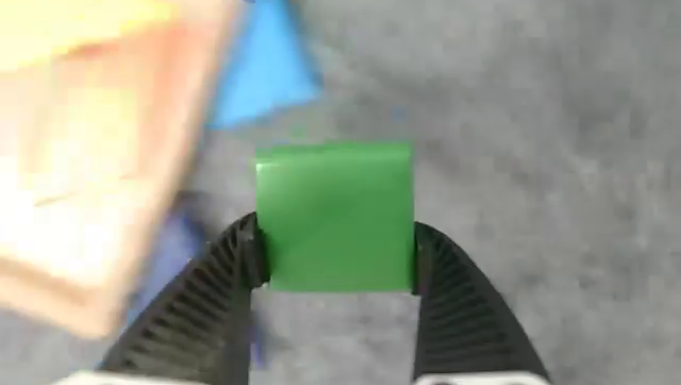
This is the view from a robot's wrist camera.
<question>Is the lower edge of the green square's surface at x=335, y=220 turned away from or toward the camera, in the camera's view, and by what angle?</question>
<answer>Away from the camera by 15 degrees.</answer>
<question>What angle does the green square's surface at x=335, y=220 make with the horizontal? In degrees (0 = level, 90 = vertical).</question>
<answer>10 degrees.</answer>
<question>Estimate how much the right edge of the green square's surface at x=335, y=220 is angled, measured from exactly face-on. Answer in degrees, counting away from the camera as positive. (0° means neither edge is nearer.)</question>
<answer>-4</answer>
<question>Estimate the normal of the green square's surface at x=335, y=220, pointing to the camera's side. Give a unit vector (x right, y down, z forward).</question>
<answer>[-0.06, 0.20, -0.98]</answer>
